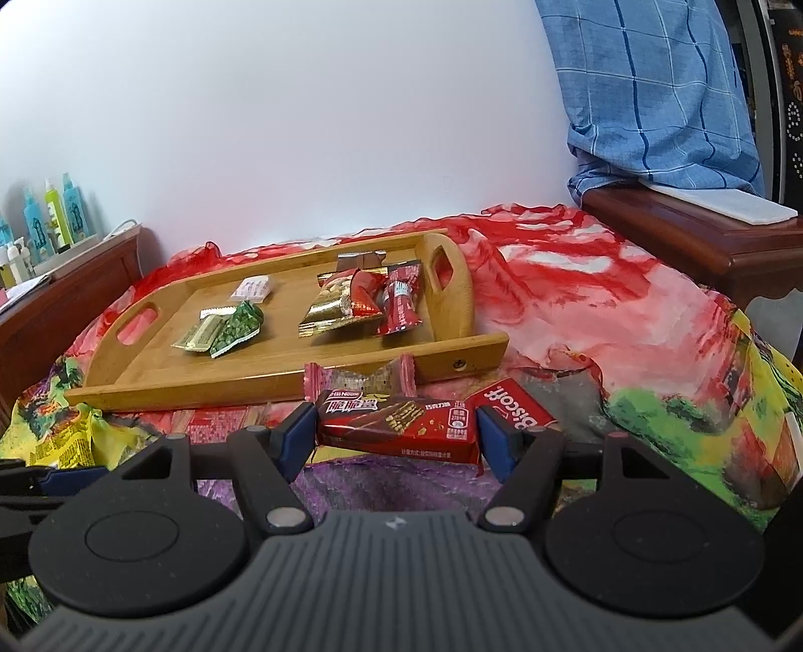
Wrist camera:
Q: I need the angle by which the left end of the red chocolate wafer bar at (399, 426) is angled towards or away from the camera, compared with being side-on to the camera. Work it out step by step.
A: Ends: left (314, 415); right (484, 434)
Axis, right to left (right, down, forward): x=-0.99, y=-0.09, z=0.13
Result: Away by 6 deg.
